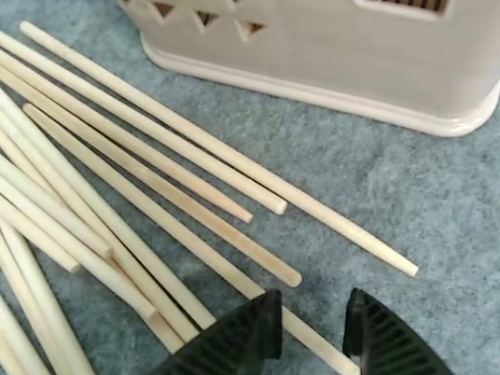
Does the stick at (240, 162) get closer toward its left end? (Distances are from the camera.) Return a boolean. false
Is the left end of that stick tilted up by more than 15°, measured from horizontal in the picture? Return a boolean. true
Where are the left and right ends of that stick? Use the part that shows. (20, 24) and (417, 272)
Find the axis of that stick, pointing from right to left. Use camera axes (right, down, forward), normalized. [-0.79, -0.50, 0.35]
